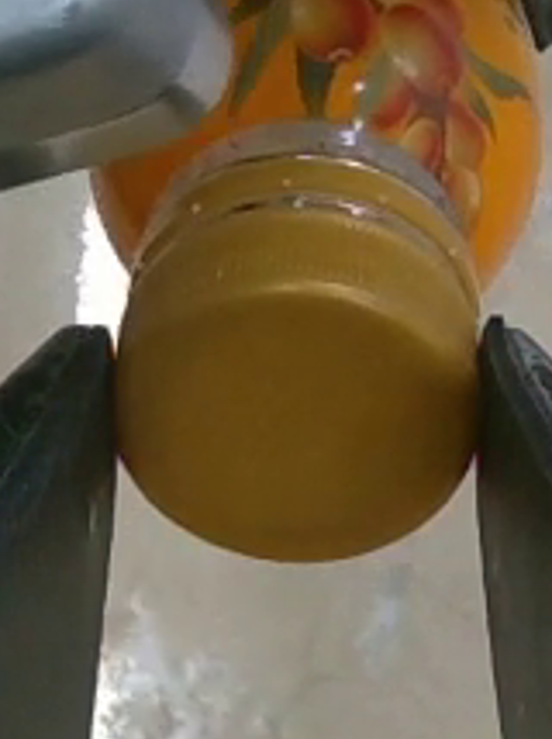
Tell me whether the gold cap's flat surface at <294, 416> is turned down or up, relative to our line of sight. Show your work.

Normal (right, down, forward): (-0.03, 0.51, -0.86)
Result: down

